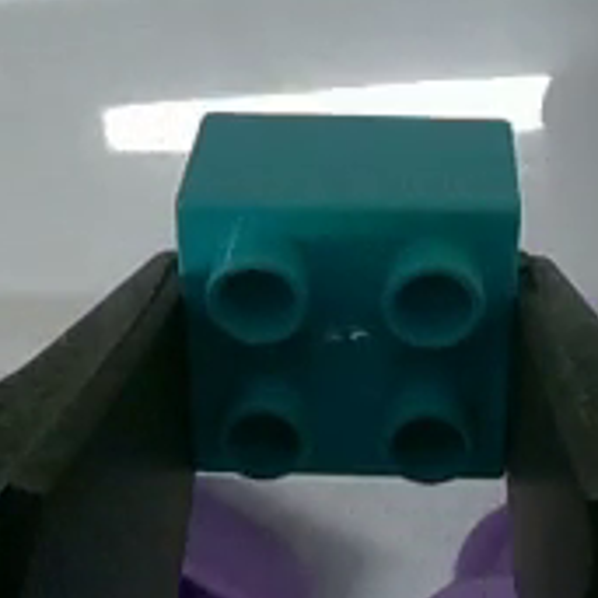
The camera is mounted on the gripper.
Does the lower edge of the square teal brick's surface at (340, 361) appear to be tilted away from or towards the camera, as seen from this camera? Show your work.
Normal (right, down, forward): (-0.11, 0.50, -0.86)
Result: Away from the camera

